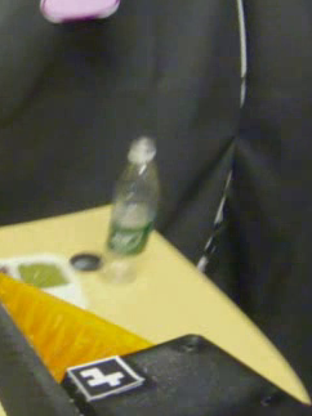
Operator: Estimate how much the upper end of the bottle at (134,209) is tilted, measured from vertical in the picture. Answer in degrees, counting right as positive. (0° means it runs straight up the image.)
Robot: 13
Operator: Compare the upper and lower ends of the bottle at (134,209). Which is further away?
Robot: lower
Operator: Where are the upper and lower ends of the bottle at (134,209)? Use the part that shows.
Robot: (146,138) and (114,280)
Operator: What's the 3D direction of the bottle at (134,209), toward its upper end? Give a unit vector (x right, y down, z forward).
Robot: x=0.17, y=-0.90, z=-0.39
